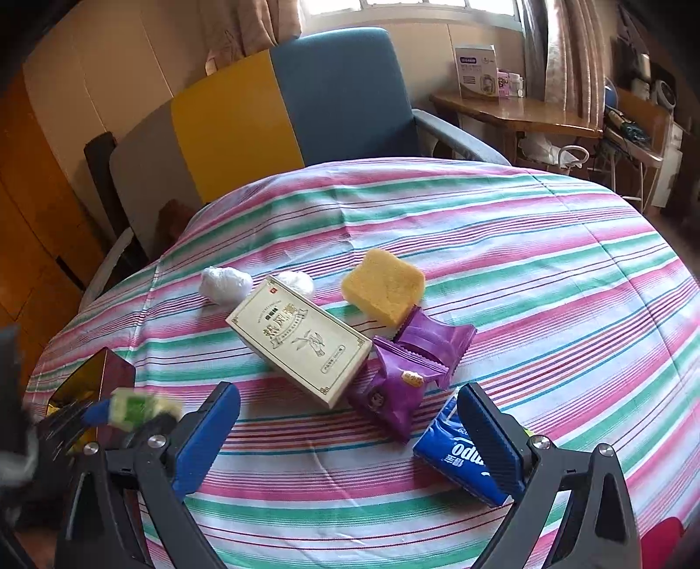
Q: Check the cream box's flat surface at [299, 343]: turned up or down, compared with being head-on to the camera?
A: up
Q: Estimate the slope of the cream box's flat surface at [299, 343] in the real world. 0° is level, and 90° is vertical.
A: 17 degrees
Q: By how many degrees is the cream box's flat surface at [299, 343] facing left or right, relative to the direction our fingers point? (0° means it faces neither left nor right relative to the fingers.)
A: right by 1 degree
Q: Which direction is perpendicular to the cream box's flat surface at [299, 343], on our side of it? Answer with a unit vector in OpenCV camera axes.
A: (0.03, -0.55, -0.84)
